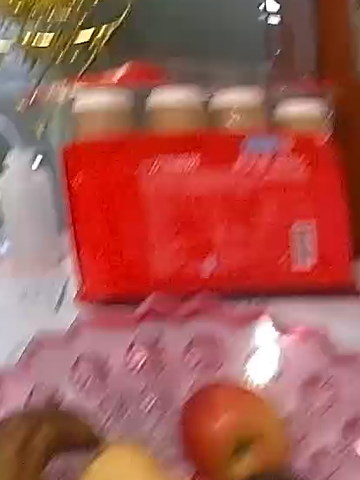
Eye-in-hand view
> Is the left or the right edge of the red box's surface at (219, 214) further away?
The right edge
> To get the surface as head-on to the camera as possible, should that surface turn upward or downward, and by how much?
0 degrees
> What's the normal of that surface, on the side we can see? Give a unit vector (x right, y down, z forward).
(0.23, 0.05, -0.97)
